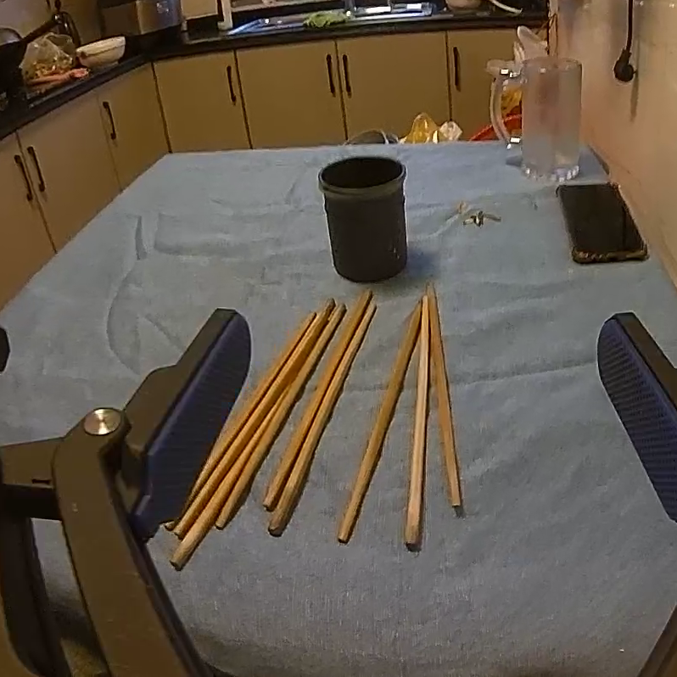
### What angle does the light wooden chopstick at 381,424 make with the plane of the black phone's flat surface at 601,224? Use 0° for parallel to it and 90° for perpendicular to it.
1 degree

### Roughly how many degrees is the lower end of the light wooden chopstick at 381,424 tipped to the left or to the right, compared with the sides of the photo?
To the left by 19 degrees

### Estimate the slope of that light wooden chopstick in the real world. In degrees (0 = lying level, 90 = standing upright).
0 degrees

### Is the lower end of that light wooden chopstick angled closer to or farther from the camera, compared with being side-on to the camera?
Closer to the camera

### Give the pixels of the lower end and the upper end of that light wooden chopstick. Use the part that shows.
341,542 and 421,303

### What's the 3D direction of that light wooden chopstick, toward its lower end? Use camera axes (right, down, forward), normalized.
(-0.32, 0.66, -0.68)

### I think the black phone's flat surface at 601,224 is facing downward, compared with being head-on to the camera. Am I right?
No

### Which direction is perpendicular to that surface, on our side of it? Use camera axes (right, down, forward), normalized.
(-0.17, -0.73, -0.66)

